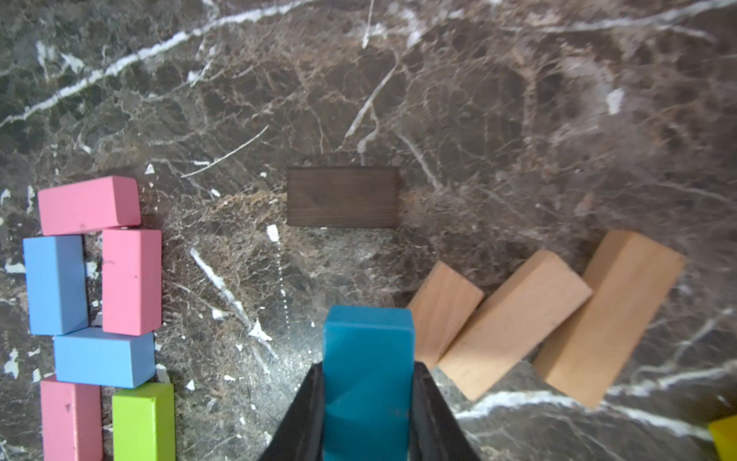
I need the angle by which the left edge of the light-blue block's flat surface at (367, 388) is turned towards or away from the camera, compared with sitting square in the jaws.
3 degrees away from the camera
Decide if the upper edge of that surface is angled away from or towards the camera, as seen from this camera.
towards the camera
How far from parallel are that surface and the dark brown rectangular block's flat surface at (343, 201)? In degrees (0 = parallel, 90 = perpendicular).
7 degrees
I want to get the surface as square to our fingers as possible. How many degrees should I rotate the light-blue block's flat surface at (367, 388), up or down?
turn it 21 degrees down
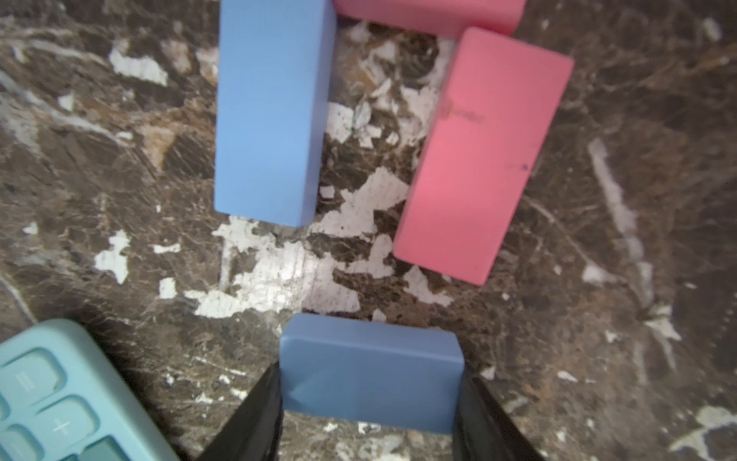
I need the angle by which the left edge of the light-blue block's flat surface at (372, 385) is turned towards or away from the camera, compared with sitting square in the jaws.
3 degrees away from the camera
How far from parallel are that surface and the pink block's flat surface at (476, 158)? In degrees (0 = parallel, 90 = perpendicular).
1 degree
